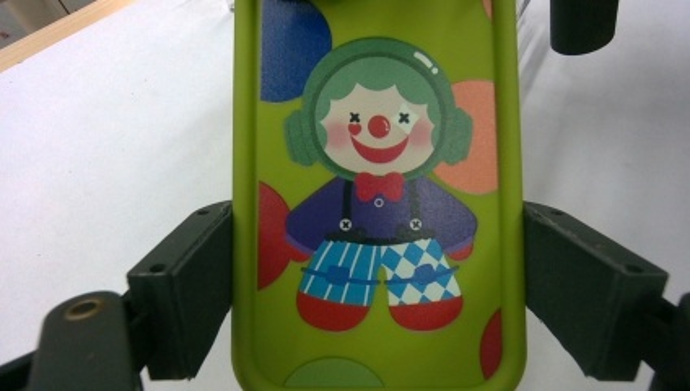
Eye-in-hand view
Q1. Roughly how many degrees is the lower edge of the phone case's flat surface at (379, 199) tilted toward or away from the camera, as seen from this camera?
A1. 2 degrees toward the camera

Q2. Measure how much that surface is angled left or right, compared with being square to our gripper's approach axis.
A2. 1 degree right

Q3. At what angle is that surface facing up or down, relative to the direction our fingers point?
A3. 20 degrees up

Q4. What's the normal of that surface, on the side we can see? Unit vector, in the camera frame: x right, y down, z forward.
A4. x=0.01, y=-0.04, z=-1.00

